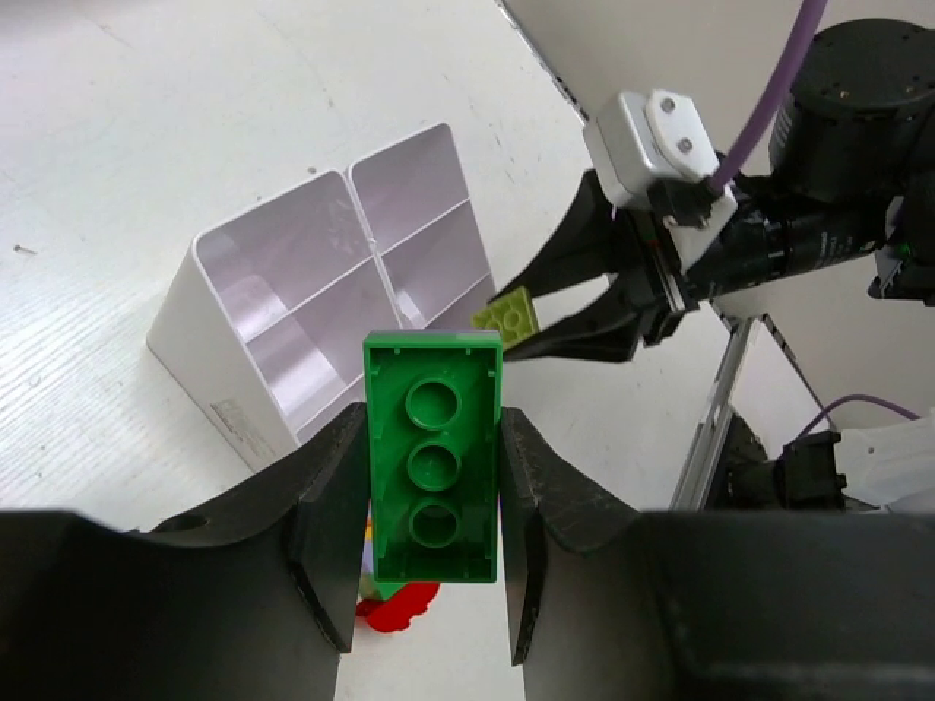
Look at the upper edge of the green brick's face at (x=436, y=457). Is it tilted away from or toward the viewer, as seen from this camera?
toward
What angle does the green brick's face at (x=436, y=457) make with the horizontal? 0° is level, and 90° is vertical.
48 deg
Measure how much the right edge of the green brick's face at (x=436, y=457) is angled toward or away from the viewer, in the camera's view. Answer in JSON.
{"direction": "toward", "degrees": 3}
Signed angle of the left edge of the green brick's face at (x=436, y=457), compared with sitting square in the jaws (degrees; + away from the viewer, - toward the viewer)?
1
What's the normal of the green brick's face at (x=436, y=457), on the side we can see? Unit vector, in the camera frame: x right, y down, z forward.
(0.00, 0.22, -0.98)
